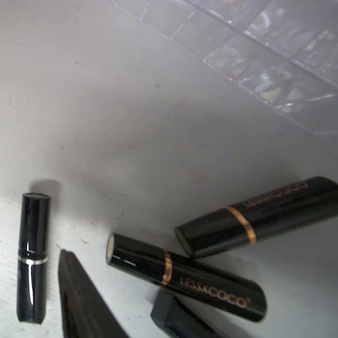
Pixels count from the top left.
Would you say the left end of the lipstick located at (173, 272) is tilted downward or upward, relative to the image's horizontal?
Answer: Up.
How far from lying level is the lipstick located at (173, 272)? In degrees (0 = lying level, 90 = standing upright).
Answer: 2 deg.
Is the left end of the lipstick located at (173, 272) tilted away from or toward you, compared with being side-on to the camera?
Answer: Toward.
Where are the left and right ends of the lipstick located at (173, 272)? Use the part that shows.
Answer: (106, 248) and (266, 306)
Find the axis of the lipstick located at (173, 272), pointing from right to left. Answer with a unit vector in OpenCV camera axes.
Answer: (-0.92, -0.22, -0.31)
